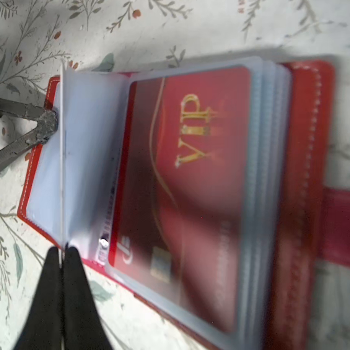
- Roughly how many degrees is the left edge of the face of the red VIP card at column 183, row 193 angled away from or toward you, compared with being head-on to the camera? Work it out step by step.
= Normal (right, down, forward): x=-0.44, y=-0.06, z=-0.90
Result: 25 degrees away.
